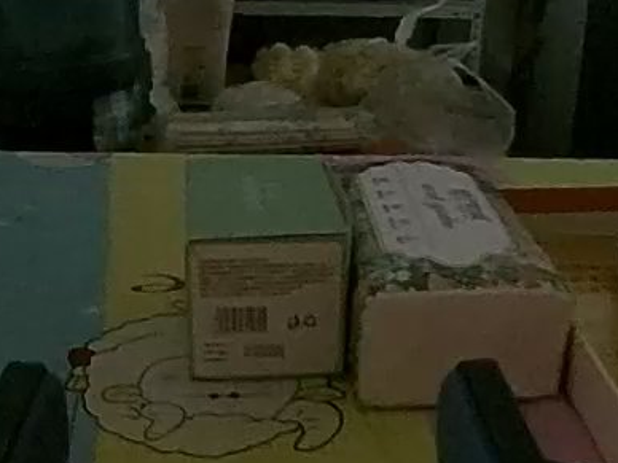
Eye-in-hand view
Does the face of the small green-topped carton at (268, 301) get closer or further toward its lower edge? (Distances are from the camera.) further
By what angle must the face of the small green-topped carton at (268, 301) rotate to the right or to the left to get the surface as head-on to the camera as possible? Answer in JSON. {"turn": "left", "degrees": 4}
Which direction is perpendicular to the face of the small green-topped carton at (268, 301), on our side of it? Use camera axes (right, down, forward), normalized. [0.10, 0.37, -0.92]
